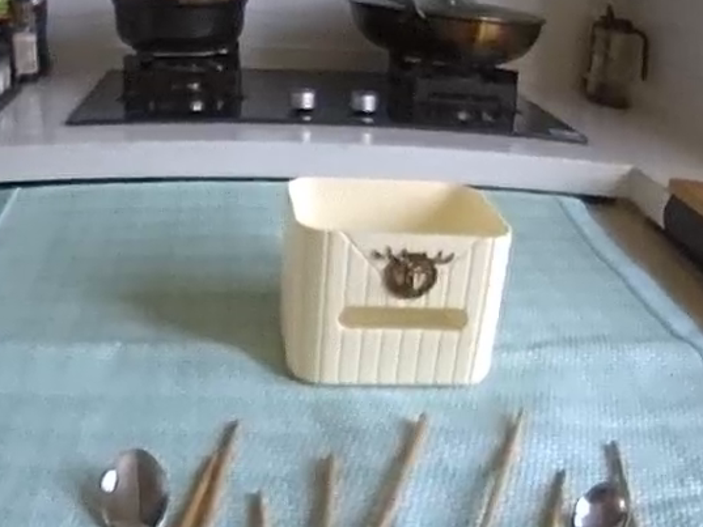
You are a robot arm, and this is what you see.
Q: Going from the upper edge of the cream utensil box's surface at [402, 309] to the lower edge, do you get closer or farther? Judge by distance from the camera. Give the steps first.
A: Normal (right, down, forward): [0.14, 0.40, -0.91]
Result: farther
